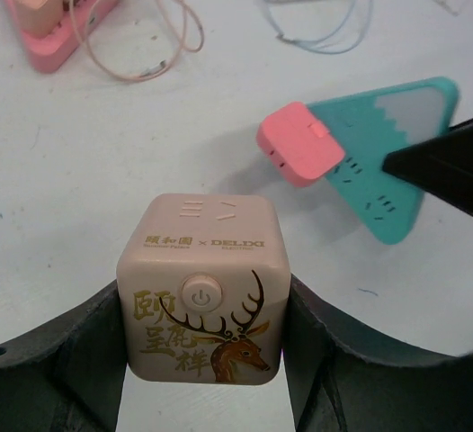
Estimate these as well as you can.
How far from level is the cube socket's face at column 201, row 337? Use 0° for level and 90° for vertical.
36 deg
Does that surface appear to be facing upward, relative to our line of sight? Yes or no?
no
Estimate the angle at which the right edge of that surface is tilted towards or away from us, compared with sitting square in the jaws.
2 deg towards
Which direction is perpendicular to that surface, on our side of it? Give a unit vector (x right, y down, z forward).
x=0.01, y=0.31, z=-0.95
